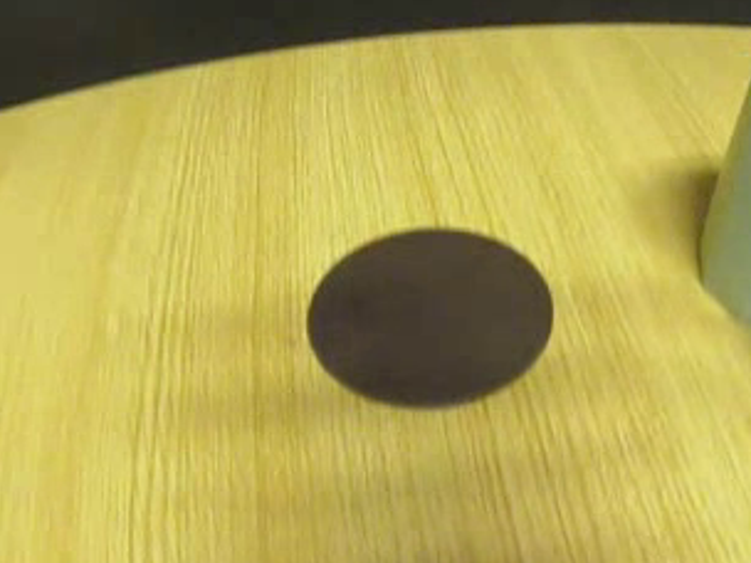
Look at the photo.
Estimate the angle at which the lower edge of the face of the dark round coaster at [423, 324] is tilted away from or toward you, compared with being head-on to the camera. Toward me by 38 degrees
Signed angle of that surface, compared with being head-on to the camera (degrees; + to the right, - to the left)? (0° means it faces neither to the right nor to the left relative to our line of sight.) -3
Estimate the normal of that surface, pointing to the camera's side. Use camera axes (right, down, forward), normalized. [-0.08, -0.66, -0.74]
